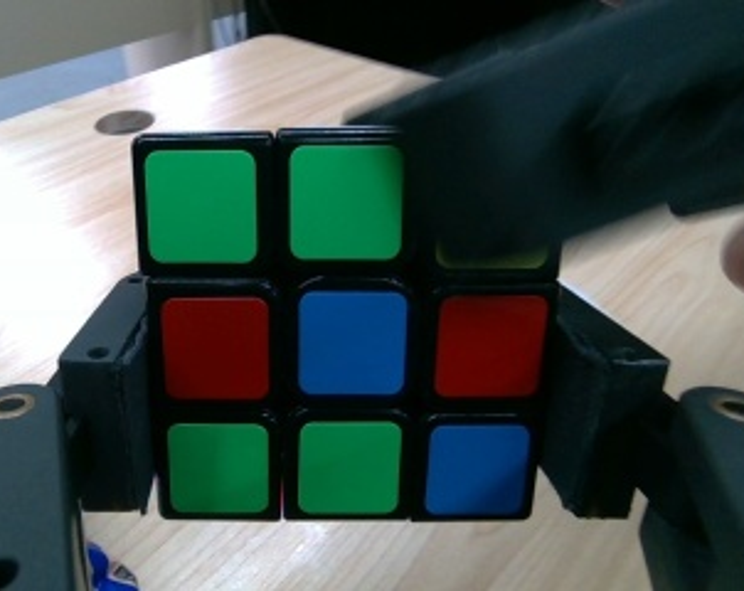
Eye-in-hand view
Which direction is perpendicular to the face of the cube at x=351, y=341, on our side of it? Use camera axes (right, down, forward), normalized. x=0.10, y=0.24, z=-0.97
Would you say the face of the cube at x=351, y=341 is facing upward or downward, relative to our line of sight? Down
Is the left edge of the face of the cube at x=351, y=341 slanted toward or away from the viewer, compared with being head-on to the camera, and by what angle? 3 deg toward
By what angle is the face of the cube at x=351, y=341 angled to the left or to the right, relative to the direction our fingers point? 4 deg left
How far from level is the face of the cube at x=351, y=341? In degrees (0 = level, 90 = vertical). 62 deg
